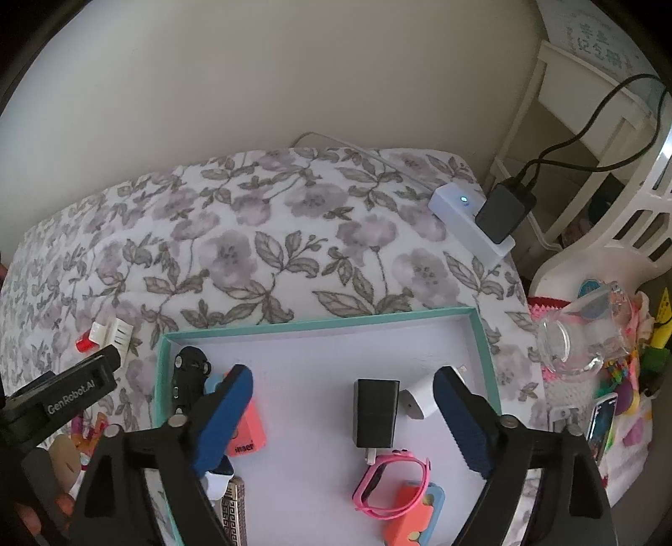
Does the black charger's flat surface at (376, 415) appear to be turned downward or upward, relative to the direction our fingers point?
Up.
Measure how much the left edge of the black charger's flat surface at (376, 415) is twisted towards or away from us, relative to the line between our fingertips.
Towards by 1 degree.
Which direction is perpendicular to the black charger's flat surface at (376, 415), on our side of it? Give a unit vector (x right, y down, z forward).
[0.00, -0.43, -0.90]
